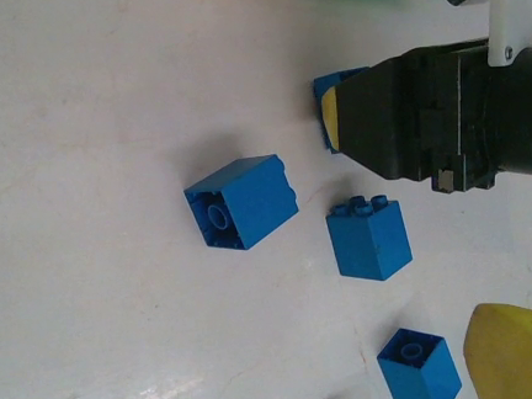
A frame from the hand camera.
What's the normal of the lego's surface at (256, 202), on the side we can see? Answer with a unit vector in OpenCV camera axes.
x=0.66, y=-0.04, z=-0.75

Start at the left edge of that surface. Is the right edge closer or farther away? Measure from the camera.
farther away

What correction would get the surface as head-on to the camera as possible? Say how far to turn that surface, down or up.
turn it 3° down

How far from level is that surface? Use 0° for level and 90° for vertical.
1°

